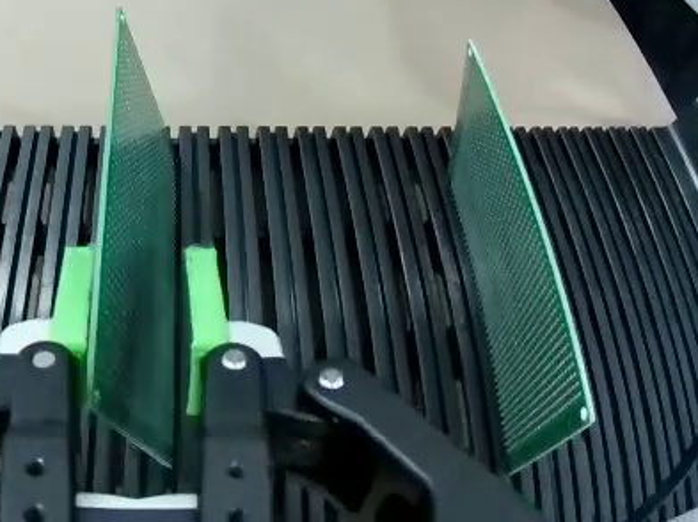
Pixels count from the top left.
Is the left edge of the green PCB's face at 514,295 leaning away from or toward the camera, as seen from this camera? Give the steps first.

Normal (right, down, forward): x=-0.99, y=0.13, z=-0.06
Result: Away

